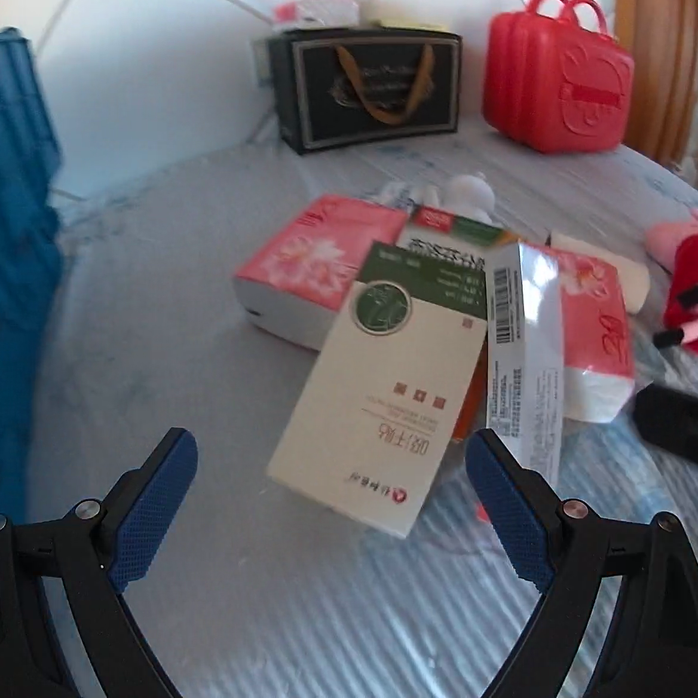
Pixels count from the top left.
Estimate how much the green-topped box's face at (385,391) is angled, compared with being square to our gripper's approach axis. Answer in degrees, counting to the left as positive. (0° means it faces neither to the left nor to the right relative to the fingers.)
17
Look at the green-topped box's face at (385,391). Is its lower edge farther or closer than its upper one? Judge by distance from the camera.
Closer.
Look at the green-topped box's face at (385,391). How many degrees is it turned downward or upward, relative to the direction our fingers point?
38° upward.
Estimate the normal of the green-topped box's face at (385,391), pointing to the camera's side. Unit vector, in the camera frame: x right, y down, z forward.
x=-0.18, y=-0.32, z=-0.93
